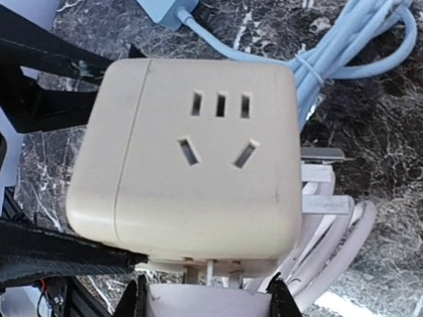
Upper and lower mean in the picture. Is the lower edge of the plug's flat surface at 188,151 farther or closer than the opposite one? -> Closer
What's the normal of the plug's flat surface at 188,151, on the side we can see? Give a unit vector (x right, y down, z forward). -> [-0.04, -0.46, -0.89]
